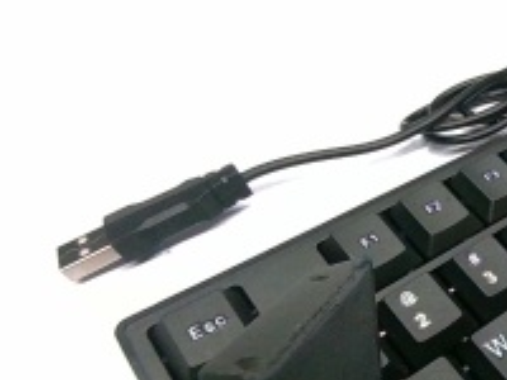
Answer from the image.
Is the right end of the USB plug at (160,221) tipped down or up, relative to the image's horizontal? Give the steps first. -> Ends: right (243,177); left (63,271)
Result: up
